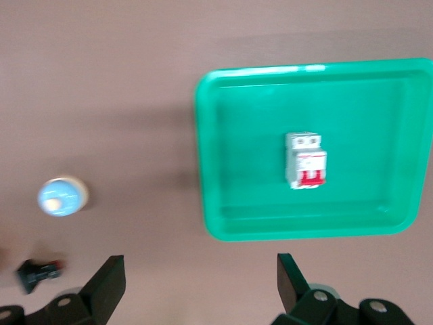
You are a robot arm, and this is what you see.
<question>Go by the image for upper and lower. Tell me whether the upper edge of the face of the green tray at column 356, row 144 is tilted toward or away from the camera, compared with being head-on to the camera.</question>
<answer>toward</answer>
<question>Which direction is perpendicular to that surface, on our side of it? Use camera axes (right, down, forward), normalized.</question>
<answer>[-0.02, 0.30, -0.95]</answer>
